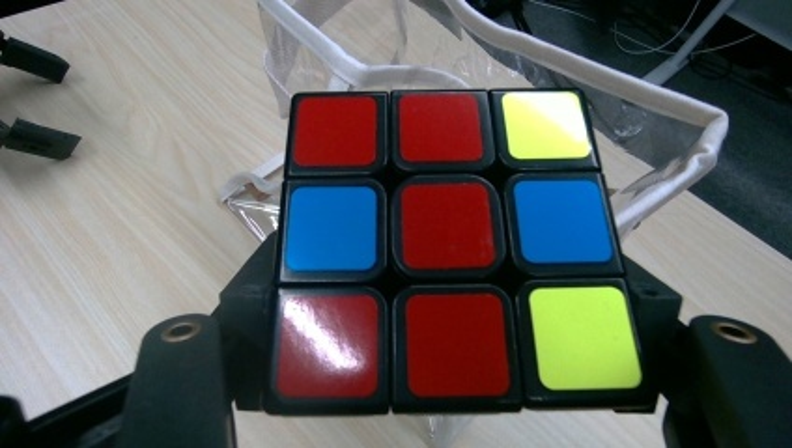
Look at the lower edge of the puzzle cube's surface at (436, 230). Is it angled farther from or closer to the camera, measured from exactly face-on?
closer to the camera

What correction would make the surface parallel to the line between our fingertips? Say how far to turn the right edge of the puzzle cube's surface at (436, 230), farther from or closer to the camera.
turn it 3° farther from the camera

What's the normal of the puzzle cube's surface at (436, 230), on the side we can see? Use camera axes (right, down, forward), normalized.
x=-0.05, y=-0.34, z=-0.94

